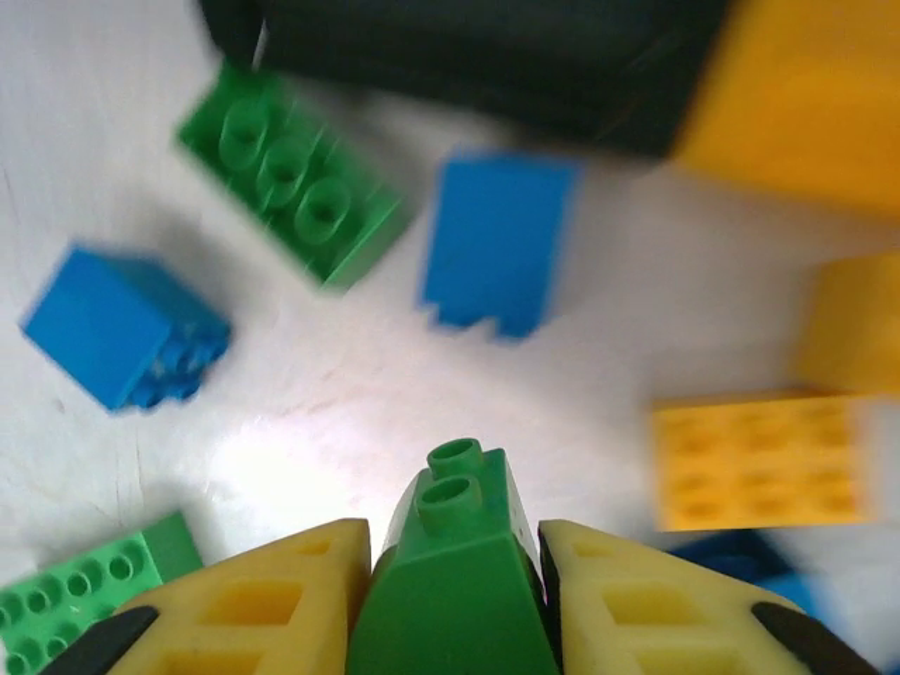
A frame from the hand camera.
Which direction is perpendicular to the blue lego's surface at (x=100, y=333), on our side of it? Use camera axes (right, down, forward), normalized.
(-0.14, 0.03, -0.99)
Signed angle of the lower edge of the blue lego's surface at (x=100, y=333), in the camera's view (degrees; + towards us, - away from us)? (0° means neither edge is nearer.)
-2
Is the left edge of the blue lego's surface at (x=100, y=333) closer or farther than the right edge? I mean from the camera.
Farther.
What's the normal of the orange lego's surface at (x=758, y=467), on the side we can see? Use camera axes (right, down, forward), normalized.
(-0.15, 0.03, -0.99)
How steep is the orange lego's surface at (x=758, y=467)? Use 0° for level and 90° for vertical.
1 deg.
